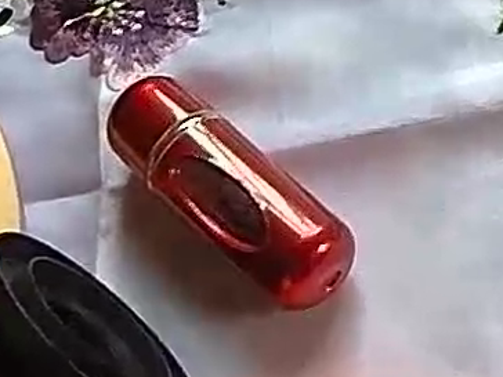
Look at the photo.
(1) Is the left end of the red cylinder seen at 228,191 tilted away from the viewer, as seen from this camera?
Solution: Yes.
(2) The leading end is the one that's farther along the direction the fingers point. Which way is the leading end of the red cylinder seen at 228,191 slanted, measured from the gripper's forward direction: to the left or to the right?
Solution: Left.
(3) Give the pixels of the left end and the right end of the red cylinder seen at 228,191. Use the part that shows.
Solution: 120,92 and 339,288
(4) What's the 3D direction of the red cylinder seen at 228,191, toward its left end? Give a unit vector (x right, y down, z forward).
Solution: [-0.67, -0.59, 0.45]
